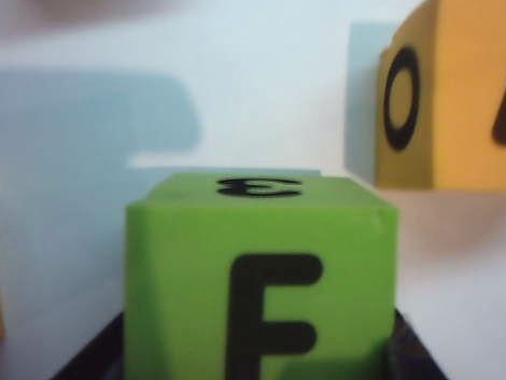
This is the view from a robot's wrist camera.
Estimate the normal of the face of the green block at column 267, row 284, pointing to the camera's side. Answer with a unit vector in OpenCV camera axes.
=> x=0.00, y=0.11, z=-0.99
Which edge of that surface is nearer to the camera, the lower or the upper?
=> Upper.
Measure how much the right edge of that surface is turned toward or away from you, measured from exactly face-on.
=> 2° away.
